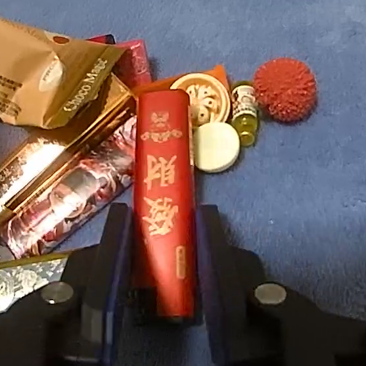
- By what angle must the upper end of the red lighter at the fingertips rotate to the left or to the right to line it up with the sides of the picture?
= turn it to the right by 3 degrees
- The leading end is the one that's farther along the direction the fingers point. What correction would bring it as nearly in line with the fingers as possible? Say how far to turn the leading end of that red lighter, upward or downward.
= turn it downward by 45 degrees
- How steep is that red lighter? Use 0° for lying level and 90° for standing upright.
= 11 degrees
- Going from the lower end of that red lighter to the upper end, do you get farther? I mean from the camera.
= yes
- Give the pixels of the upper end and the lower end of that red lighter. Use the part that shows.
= column 160, row 90 and column 172, row 320
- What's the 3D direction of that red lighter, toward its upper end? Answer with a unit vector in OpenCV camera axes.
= [-0.07, -0.94, 0.32]
